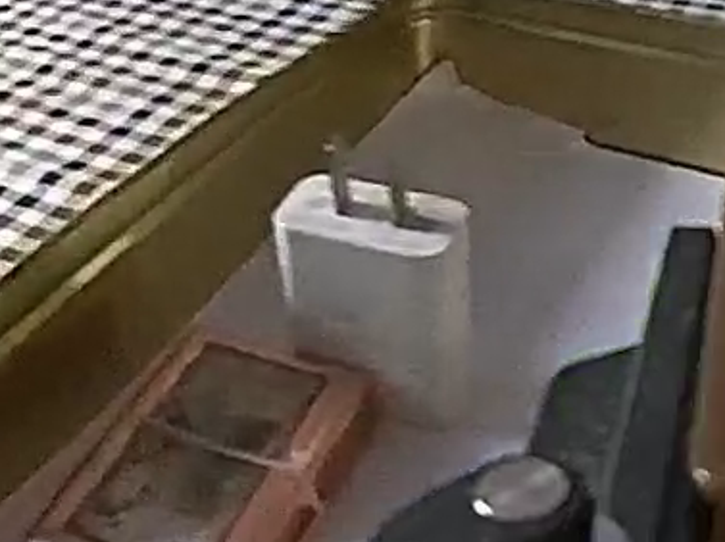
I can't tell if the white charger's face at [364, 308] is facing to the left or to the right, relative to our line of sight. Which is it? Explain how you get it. Normal (right, down, forward): [-0.41, 0.55, -0.73]
Result: left
